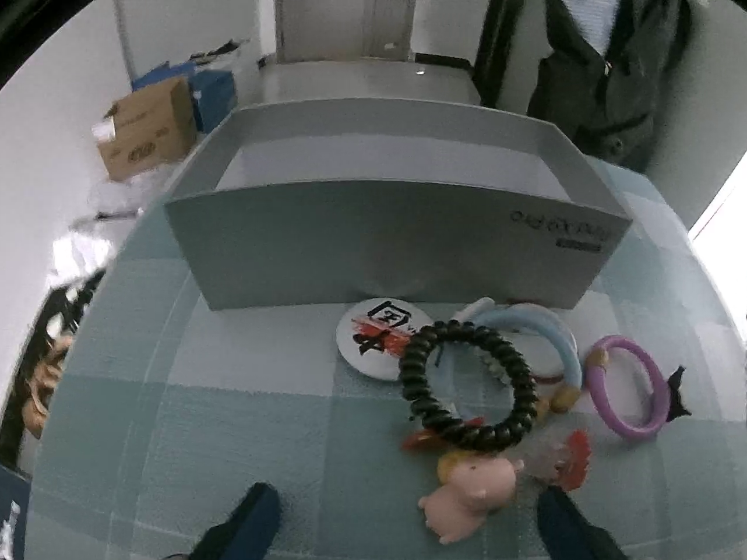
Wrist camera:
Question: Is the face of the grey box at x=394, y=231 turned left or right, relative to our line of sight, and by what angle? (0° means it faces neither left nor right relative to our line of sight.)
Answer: right by 4 degrees

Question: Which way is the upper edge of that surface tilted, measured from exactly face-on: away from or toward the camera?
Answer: toward

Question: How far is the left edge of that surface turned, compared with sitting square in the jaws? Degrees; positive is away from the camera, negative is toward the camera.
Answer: -5

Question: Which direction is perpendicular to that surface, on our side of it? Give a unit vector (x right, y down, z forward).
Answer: x=0.03, y=0.72, z=-0.69

